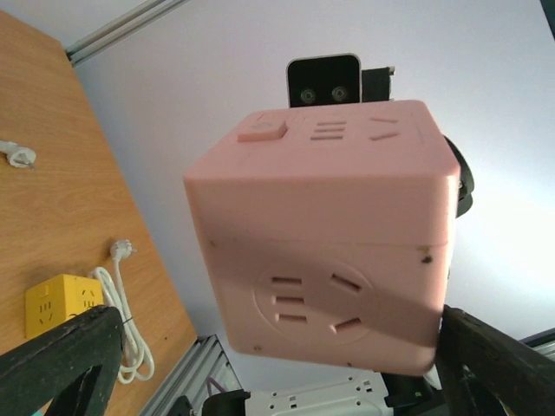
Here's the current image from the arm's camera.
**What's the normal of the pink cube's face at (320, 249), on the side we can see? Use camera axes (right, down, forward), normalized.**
(-0.21, 0.48, -0.85)

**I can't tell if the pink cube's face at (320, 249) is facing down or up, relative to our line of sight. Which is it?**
down

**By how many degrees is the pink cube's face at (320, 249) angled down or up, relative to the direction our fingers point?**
3 deg down

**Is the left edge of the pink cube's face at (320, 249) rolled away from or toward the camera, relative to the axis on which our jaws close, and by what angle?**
11 deg away

